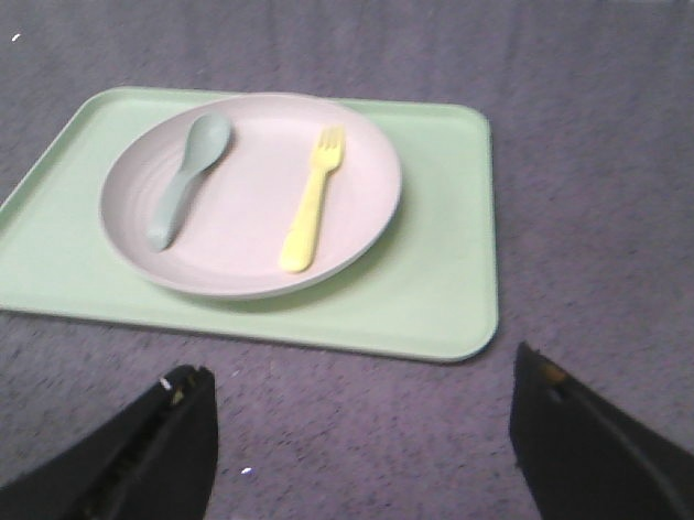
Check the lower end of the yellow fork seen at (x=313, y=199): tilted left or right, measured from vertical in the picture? Left.
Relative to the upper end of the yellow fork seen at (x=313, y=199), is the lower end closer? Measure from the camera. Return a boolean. True
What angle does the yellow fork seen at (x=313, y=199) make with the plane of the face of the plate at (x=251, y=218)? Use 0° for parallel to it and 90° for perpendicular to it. 1°.
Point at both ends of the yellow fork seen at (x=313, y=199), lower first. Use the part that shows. (x=292, y=273) and (x=334, y=124)
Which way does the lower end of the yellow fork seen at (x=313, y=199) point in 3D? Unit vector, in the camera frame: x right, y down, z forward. [-0.15, 0.75, -0.64]
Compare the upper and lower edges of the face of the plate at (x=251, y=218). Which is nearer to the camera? Lower.
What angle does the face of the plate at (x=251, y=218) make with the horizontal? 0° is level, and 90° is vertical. 1°.
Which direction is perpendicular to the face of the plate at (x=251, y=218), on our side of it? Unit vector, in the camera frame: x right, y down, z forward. [-0.06, -0.63, -0.77]
